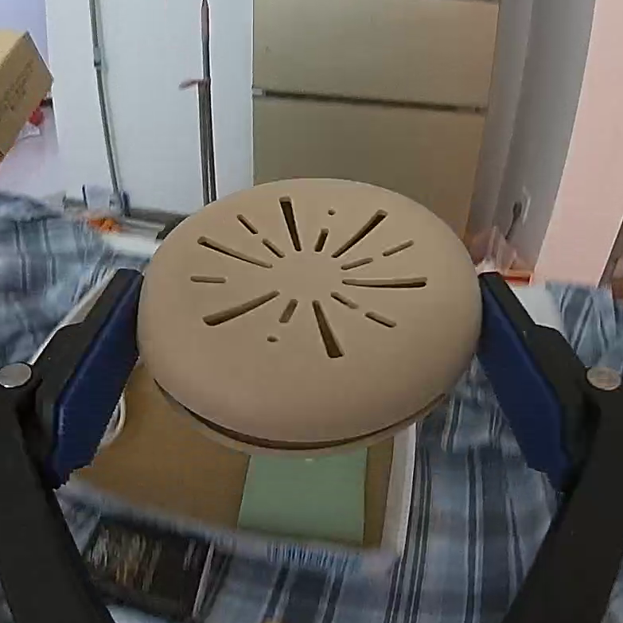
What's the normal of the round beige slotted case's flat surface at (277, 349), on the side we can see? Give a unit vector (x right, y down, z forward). x=-0.02, y=-0.63, z=-0.77
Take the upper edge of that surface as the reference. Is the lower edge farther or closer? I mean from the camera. closer
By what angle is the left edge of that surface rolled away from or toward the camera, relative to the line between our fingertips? away by 2°
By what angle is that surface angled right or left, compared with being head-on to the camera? left by 5°
